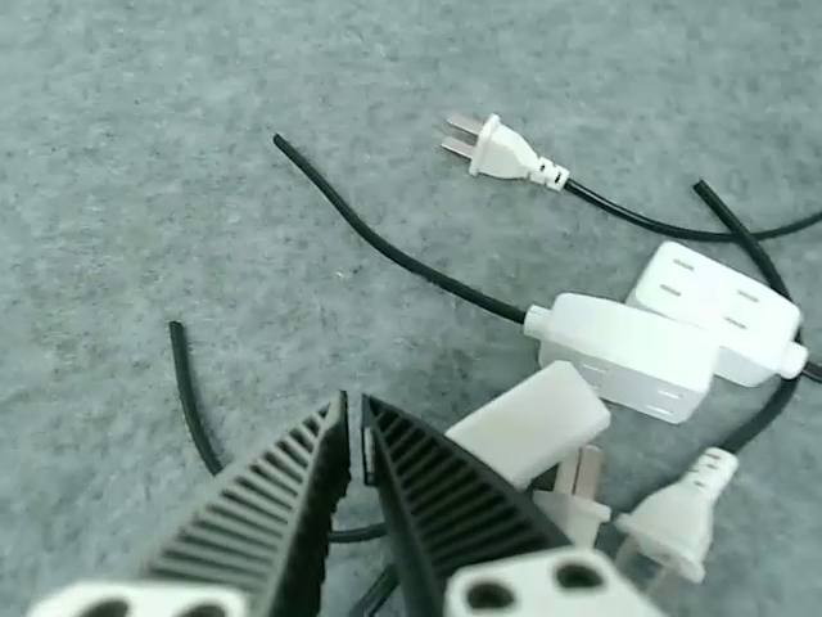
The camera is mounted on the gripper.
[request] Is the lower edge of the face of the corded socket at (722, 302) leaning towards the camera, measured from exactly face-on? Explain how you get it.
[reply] Normal (right, down, forward): x=0.00, y=-0.45, z=-0.89
Result: yep
